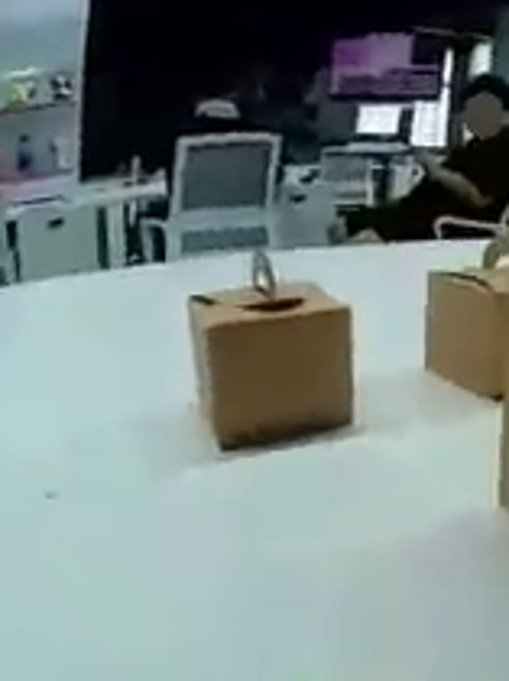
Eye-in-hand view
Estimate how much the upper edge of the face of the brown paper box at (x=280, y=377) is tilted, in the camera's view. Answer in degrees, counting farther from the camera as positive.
-18
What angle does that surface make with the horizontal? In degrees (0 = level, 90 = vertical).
90 degrees
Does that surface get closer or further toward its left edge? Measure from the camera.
closer
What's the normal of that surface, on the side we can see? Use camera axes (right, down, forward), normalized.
(0.23, 0.25, -0.94)
